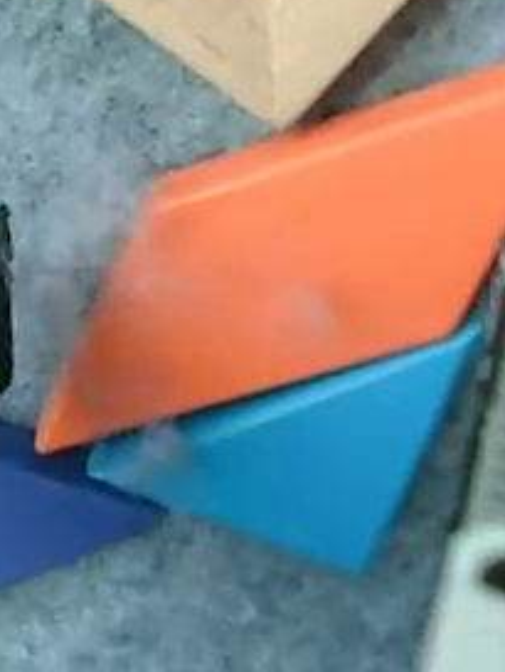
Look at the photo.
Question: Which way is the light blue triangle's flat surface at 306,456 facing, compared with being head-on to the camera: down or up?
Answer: Down.

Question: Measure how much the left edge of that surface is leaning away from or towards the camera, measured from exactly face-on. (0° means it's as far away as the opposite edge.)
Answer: Towards the camera by 2°.

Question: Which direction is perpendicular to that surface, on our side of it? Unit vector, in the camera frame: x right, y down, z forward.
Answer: [-0.01, 0.51, -0.86]

